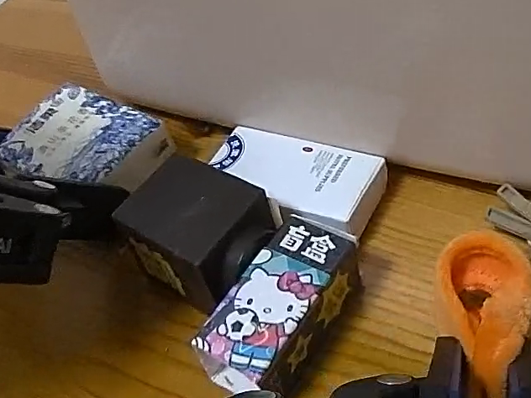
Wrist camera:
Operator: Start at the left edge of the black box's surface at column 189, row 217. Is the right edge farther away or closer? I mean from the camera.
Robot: closer
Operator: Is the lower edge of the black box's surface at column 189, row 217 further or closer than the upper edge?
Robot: closer
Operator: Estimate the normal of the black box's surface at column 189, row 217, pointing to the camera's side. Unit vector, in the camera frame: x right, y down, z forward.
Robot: x=-0.24, y=-0.66, z=-0.71
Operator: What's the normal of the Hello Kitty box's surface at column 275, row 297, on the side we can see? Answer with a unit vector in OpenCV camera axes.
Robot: x=-0.22, y=-0.66, z=-0.71
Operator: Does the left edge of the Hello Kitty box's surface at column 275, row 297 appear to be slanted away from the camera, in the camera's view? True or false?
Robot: true
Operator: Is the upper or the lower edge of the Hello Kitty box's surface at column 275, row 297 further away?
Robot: the upper edge
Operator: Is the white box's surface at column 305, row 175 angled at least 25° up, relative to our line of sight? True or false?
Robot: true
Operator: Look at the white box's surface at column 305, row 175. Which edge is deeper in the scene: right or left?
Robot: the left edge
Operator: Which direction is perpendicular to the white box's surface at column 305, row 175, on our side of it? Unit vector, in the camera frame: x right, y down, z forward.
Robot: x=-0.23, y=-0.68, z=-0.70
